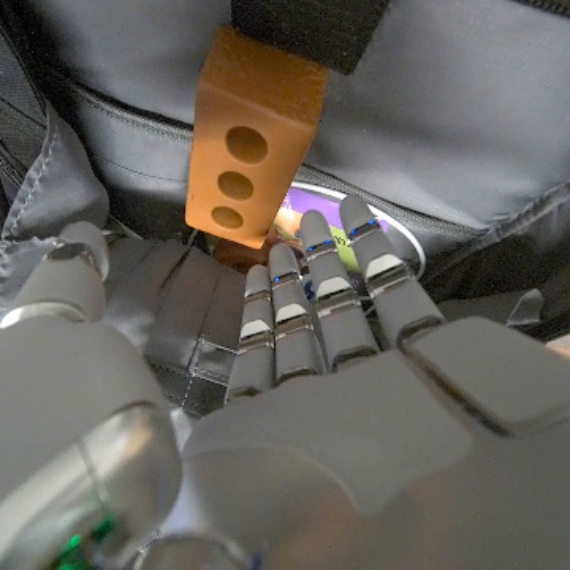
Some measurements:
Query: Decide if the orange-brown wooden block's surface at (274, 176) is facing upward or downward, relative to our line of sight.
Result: down
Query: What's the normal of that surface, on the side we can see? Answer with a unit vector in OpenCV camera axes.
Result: x=-0.17, y=0.87, z=-0.46
